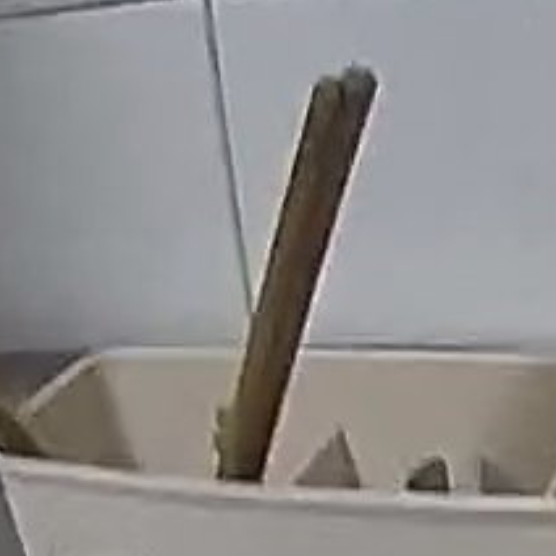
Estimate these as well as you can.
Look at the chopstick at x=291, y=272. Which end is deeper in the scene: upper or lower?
Lower.
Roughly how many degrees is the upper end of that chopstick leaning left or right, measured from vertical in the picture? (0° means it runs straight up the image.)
16 deg right.
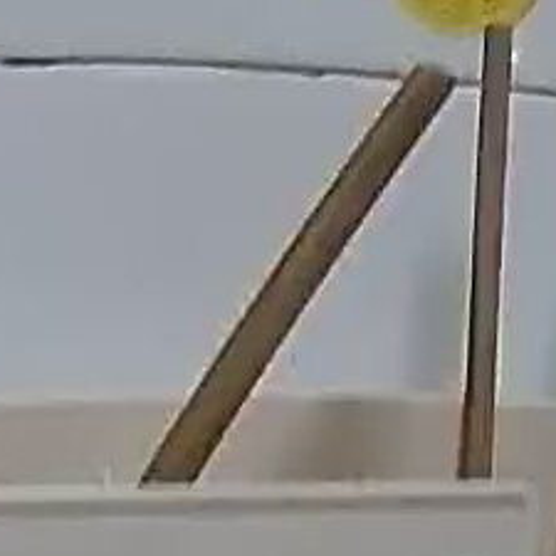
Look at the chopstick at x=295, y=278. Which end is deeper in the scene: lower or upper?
Lower.
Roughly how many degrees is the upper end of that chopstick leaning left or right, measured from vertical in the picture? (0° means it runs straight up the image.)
34 deg right.
